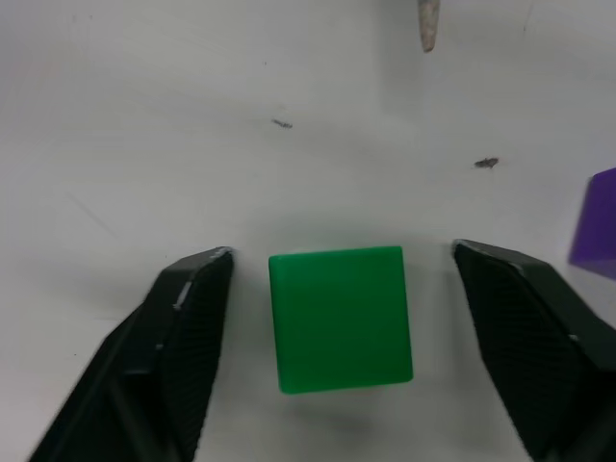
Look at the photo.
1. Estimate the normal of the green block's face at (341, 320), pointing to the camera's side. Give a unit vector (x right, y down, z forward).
x=0.05, y=-0.10, z=-0.99
